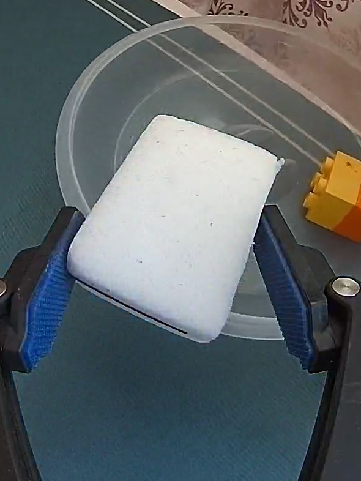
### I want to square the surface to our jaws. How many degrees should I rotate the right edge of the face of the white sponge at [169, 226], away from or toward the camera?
Turn it 4° toward the camera.

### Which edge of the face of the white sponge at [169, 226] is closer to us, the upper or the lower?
The lower edge.

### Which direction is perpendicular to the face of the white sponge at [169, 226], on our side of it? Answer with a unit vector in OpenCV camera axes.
[0.10, -0.29, -0.95]

